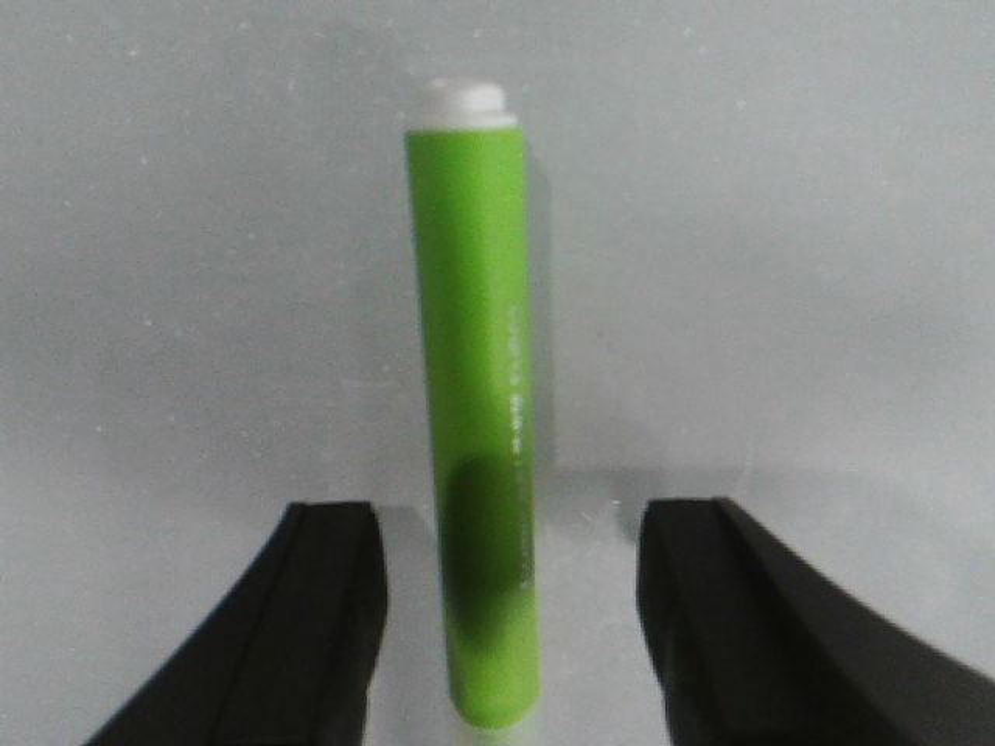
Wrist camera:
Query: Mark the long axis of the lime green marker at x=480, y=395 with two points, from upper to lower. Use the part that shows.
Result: x=464, y=78 and x=496, y=728
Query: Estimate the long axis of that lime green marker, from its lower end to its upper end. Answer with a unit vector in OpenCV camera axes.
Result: (-0.04, -0.94, -0.34)
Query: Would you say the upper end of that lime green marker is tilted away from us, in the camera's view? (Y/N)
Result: N
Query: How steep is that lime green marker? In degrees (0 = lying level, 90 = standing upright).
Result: 2 deg
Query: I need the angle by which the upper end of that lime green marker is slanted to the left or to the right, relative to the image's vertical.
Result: to the left by 3 deg
